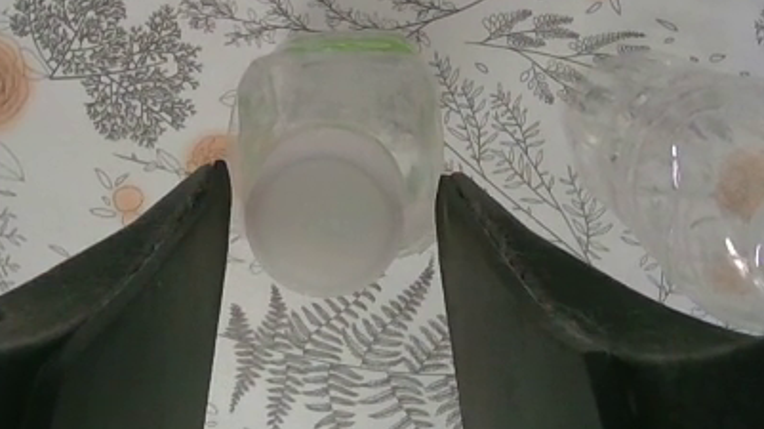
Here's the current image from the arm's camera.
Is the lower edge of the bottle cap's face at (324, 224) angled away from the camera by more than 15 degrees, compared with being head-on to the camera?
yep
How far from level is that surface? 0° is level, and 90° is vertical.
15 degrees
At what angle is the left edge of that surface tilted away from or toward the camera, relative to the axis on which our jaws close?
away from the camera by 1 degree
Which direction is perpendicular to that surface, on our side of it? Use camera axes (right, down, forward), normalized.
[0.03, 0.54, -0.84]
